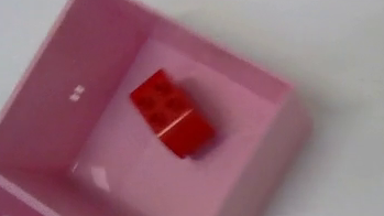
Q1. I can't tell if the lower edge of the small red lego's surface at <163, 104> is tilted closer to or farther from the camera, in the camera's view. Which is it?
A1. closer to the camera

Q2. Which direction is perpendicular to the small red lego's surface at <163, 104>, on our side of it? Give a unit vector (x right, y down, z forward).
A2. x=-0.30, y=-0.37, z=-0.88

